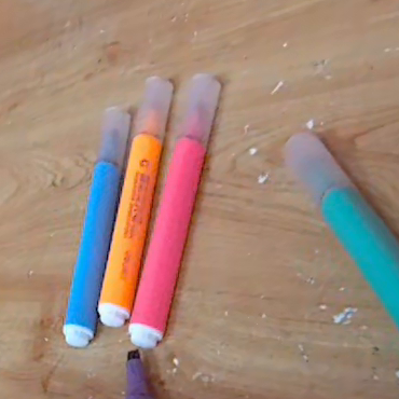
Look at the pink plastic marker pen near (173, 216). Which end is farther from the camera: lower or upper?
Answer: Upper.
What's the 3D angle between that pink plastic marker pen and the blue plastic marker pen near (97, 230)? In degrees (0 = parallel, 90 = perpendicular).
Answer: 7°.
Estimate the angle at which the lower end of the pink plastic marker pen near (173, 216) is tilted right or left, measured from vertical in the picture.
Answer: Left by 14°.
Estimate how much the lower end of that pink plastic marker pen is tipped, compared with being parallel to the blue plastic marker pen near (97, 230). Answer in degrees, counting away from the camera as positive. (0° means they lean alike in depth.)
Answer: 5
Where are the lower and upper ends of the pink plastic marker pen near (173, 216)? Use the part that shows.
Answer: (141, 348) and (207, 75)
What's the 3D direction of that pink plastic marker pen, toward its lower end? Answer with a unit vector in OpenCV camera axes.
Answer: [-0.19, 0.84, -0.51]
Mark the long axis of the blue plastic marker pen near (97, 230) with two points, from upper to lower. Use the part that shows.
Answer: (122, 108) and (74, 346)
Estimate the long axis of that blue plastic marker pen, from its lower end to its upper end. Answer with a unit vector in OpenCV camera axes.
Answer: [0.10, -0.81, 0.58]
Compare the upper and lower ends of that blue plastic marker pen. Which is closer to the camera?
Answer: Lower.
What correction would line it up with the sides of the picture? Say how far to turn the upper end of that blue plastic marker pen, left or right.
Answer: Turn it left by 11°.
